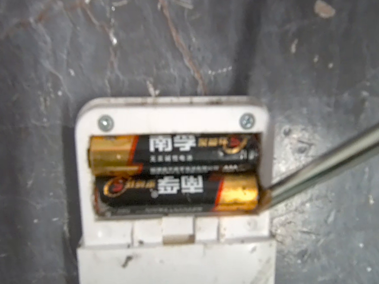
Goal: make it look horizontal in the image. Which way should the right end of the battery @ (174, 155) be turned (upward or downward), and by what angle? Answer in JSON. {"turn": "down", "degrees": 1}
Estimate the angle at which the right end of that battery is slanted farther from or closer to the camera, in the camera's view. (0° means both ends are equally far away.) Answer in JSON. {"direction": "farther", "degrees": 6}
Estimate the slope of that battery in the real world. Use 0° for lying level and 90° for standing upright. 2°.
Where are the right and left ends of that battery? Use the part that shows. (259, 154) and (88, 157)
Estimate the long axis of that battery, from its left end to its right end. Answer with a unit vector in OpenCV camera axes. x=0.99, y=-0.01, z=0.15
